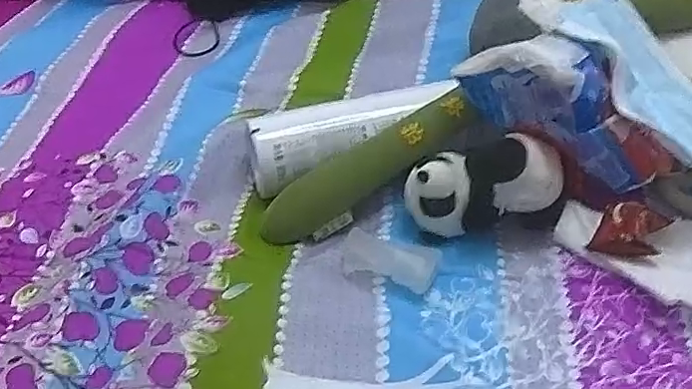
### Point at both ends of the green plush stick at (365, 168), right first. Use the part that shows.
(471, 103) and (260, 235)

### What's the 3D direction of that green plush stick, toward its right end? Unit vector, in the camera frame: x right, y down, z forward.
(0.84, -0.53, 0.15)

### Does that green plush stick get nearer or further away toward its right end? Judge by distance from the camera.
further away

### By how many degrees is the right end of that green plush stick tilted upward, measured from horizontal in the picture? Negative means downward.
32

